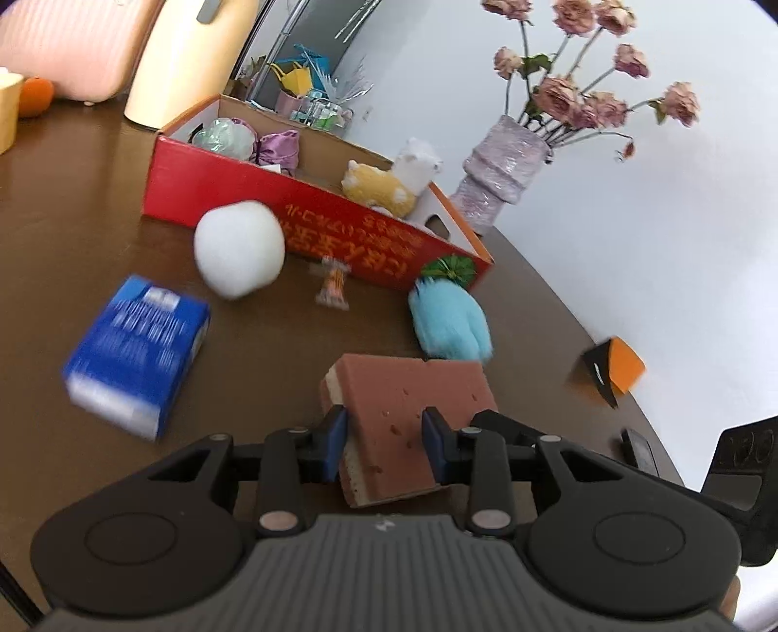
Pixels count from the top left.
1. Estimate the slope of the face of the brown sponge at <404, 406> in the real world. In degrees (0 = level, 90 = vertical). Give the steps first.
Normal (right, down, forward): (0.47, -0.55, -0.69)
Up: (0.50, -0.70, -0.51)
Result: 13°
